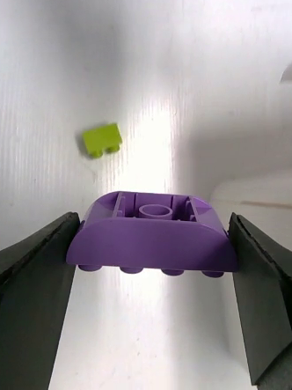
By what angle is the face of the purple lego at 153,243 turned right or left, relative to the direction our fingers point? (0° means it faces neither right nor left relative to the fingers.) 6° right
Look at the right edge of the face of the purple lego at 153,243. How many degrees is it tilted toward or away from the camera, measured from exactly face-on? 2° away from the camera
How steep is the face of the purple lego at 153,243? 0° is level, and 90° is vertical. 15°
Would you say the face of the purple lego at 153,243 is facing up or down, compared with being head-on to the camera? down
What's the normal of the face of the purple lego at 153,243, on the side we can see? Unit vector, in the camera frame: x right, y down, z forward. (0.01, 0.22, -0.98)
